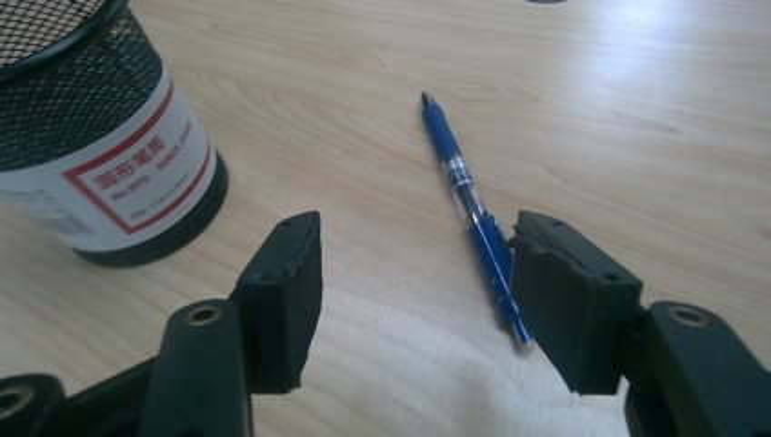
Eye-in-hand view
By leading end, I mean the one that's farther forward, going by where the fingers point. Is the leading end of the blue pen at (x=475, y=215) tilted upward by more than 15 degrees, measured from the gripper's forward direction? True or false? True.
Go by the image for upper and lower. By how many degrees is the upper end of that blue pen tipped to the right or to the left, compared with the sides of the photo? To the left by 22 degrees.
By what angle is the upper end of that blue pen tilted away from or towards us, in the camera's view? Away from us by 33 degrees.
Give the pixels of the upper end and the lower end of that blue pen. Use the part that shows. (x=425, y=92) and (x=526, y=345)
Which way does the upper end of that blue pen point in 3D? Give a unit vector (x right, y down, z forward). [-0.20, -0.81, 0.54]
